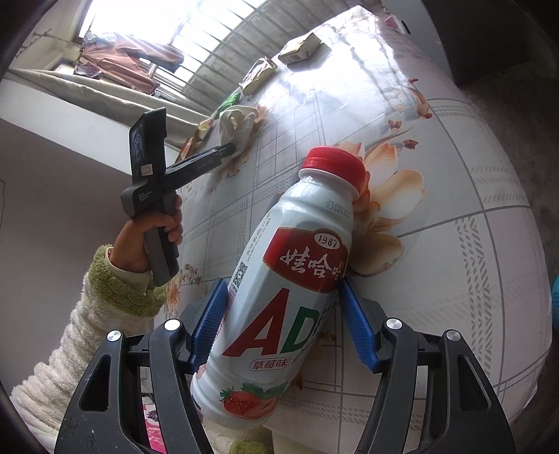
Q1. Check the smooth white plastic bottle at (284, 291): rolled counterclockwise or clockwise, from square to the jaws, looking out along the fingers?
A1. Clockwise.

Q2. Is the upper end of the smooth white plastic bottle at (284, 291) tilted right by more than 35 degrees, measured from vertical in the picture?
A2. No.

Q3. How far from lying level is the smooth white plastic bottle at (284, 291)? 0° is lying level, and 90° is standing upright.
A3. 5 degrees.

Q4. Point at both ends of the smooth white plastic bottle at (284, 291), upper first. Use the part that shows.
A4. (338, 148) and (224, 427)

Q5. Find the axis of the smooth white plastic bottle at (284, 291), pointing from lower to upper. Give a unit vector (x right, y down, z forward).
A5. (0.38, -0.91, 0.15)

